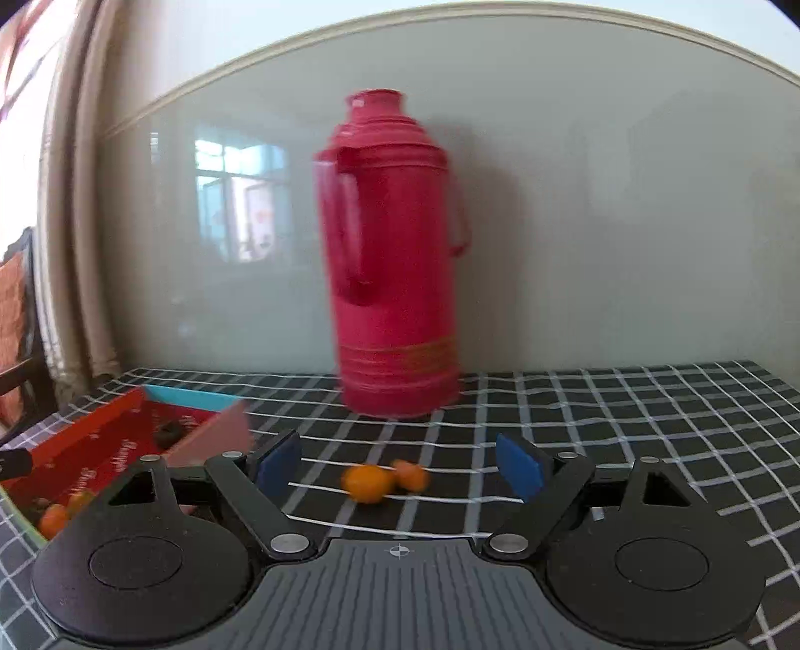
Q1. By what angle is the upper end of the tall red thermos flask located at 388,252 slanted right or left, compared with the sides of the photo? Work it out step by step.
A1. Ends: upper 372,89; lower 403,417
Result: Left by 5°

